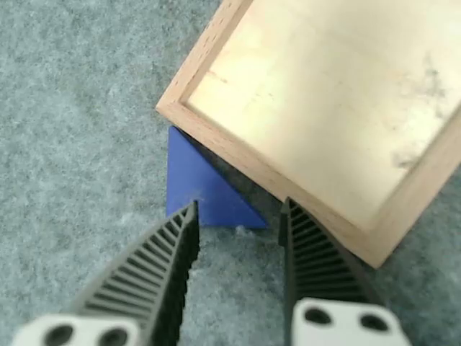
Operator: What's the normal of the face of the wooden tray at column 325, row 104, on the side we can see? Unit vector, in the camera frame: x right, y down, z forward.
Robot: [-0.24, -0.04, -0.97]
